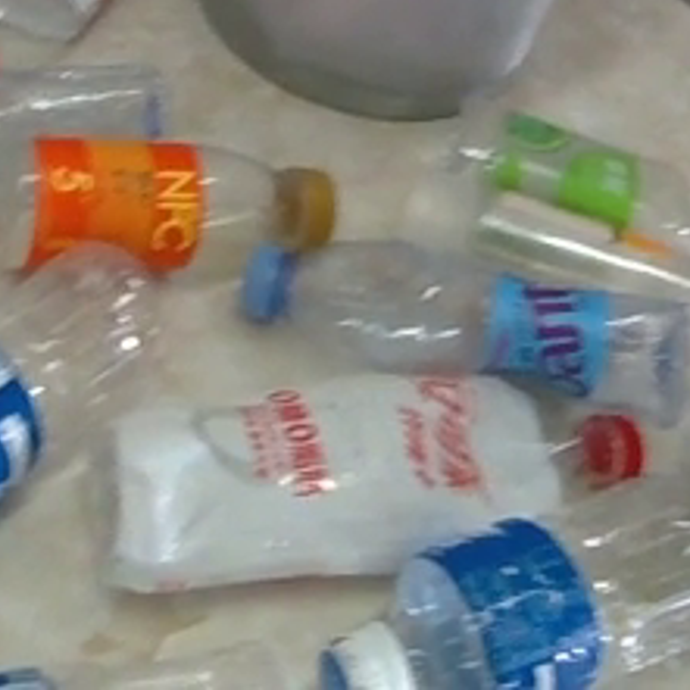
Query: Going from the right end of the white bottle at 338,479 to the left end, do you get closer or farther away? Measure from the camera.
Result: closer
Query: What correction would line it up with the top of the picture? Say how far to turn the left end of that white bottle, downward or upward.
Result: turn it up by 12°
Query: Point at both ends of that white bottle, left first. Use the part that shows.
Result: 101,529 and 570,429
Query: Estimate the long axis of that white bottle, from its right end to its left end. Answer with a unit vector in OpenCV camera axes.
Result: (-0.88, 0.13, -0.45)
